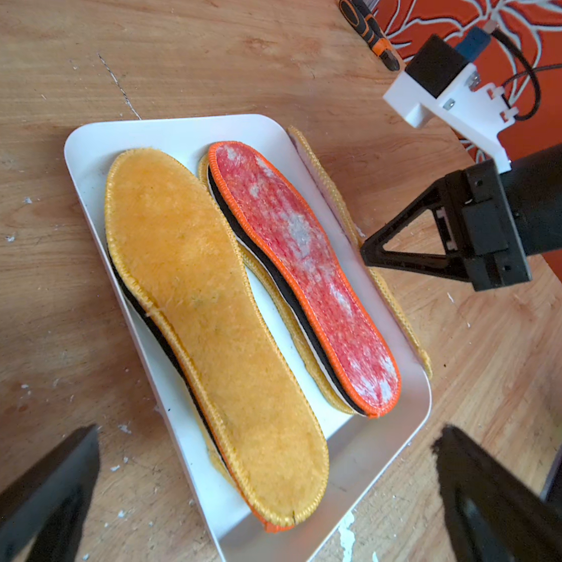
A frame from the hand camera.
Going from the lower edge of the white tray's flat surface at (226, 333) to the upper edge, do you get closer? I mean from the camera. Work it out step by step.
Normal (right, down, forward): [0.54, -0.41, -0.74]
Result: no
